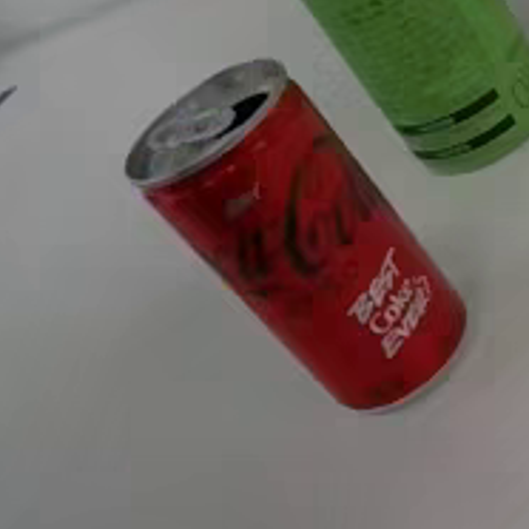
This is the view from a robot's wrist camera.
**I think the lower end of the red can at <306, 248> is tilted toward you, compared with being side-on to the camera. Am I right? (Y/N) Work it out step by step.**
Ends: lower <427, 386>; upper <177, 101>
Axis, upper to lower (right, down, forward): x=0.59, y=0.67, z=0.45
Result: N

